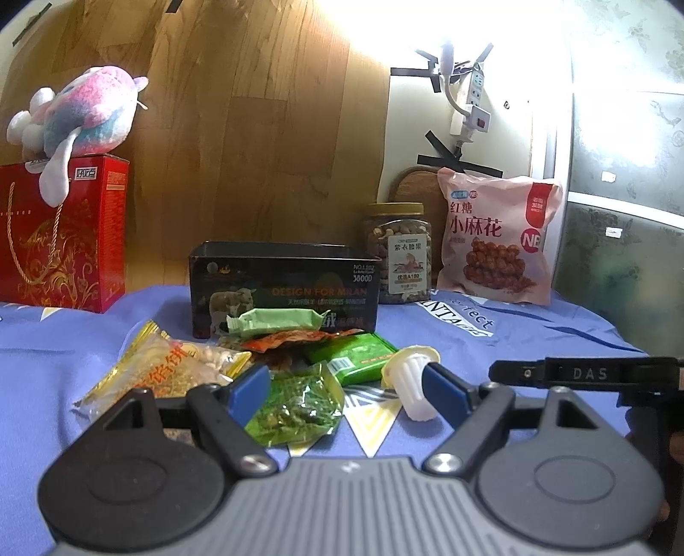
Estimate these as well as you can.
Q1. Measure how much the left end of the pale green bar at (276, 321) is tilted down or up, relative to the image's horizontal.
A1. 6 degrees down

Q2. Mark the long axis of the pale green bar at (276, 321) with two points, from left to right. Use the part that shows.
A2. (226, 326) and (325, 316)

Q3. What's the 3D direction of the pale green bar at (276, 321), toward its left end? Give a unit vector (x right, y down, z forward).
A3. x=-0.95, y=0.07, z=-0.29

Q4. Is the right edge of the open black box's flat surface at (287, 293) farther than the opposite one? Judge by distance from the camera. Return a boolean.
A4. true

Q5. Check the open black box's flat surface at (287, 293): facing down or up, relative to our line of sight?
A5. down

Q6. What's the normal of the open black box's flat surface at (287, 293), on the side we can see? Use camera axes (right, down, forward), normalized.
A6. x=0.31, y=0.22, z=-0.93

